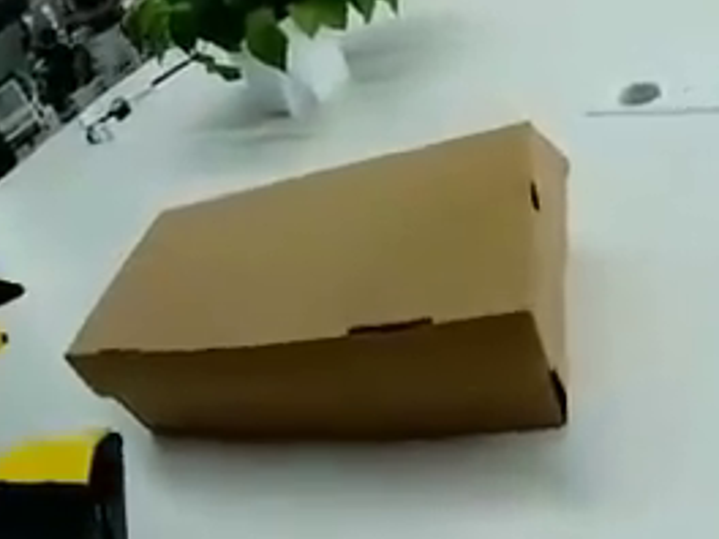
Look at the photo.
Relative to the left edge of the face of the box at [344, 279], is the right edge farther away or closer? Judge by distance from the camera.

Closer

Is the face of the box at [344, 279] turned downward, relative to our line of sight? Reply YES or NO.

NO

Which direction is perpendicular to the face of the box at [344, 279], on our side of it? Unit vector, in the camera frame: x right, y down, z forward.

x=-0.41, y=-0.71, z=-0.57

